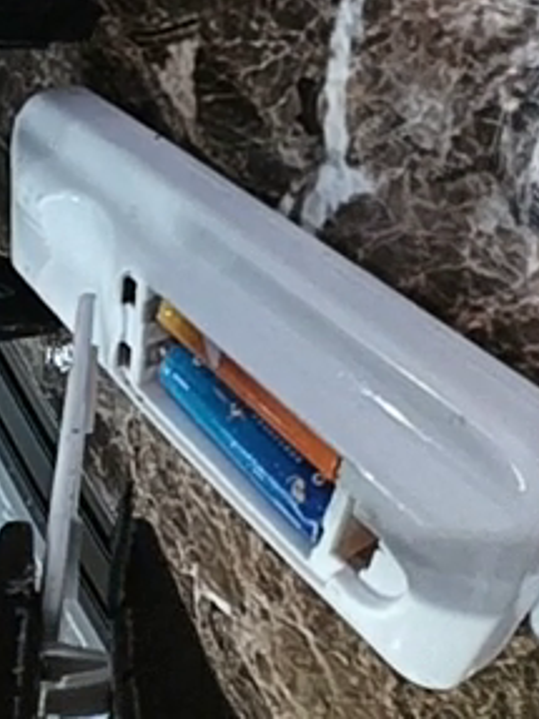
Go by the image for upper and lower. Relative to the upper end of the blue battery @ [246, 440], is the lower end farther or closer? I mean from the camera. Closer.
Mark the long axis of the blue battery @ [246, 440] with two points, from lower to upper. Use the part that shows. [331, 524] and [162, 355]
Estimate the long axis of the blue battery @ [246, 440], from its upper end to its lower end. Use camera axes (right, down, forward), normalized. [0.60, 0.53, -0.60]
